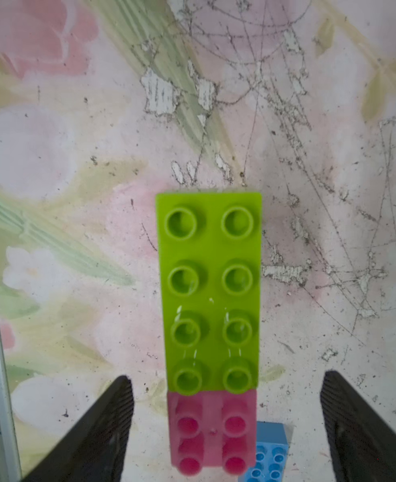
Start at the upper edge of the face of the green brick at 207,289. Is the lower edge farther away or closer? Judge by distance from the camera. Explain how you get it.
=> Normal (right, down, forward): [-0.12, 0.22, -0.97]
Result: farther away
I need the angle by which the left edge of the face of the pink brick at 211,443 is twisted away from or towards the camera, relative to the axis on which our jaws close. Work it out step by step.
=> Normal (right, down, forward): [-0.07, 0.19, -0.98]
Line between the fingertips: [0.99, 0.01, -0.10]
Result: towards by 2 degrees
